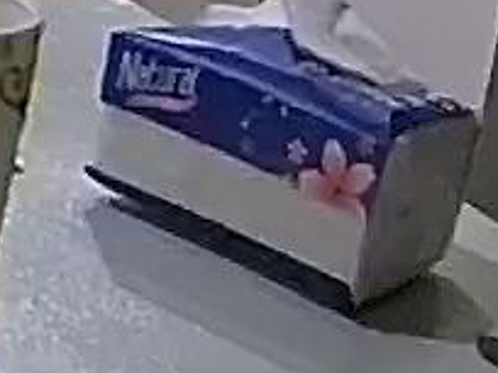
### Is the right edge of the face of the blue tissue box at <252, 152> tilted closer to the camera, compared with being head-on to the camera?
yes

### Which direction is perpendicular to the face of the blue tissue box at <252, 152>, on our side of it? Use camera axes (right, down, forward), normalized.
[-0.47, 0.12, -0.87]

